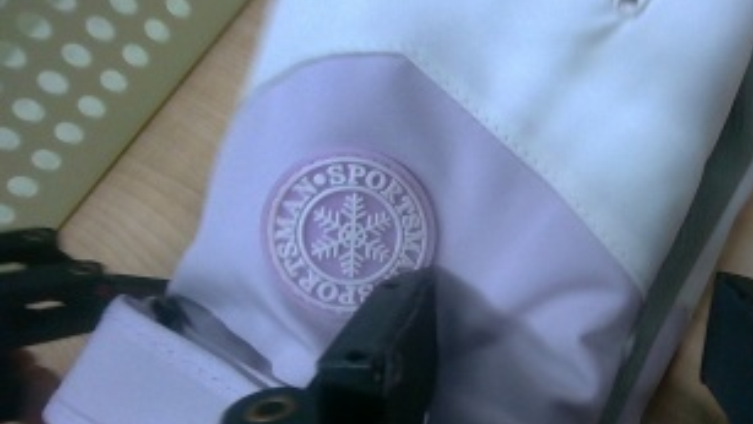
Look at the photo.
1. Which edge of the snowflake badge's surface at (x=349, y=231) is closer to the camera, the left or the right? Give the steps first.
Normal (right, down, forward): x=-0.27, y=-0.05, z=-0.96
Result: The right edge
